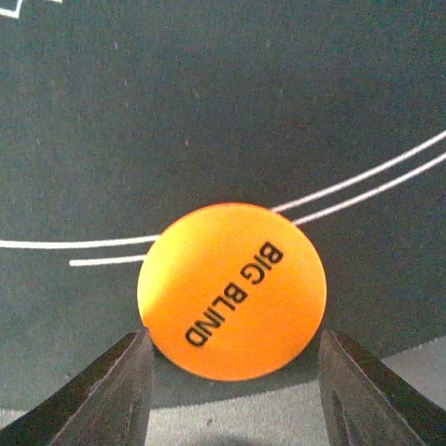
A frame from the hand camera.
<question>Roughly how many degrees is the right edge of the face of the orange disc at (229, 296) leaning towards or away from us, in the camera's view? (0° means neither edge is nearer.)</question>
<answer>1 degree away from us</answer>
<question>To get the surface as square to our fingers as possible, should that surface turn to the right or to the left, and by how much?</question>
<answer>Turn it 2 degrees to the left</answer>
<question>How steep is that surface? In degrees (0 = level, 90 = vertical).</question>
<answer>1 degree</answer>
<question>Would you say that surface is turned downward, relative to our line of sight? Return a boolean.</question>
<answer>True</answer>
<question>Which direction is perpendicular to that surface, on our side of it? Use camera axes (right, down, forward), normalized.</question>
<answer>x=0.00, y=0.20, z=-0.98</answer>
